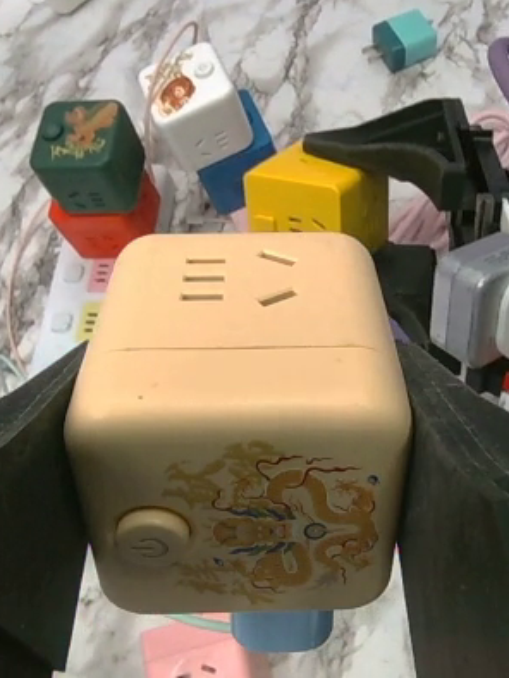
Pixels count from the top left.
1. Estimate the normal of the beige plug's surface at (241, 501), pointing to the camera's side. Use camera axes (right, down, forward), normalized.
(-0.02, 0.57, -0.82)
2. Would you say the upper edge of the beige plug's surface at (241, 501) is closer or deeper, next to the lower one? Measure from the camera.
closer
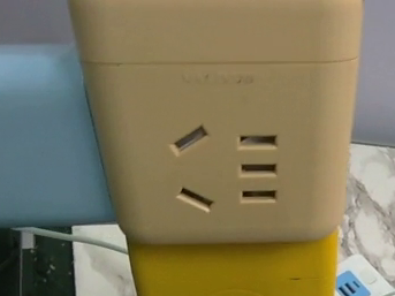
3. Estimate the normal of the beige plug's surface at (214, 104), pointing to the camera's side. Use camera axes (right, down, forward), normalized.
(-0.11, 0.33, -0.94)
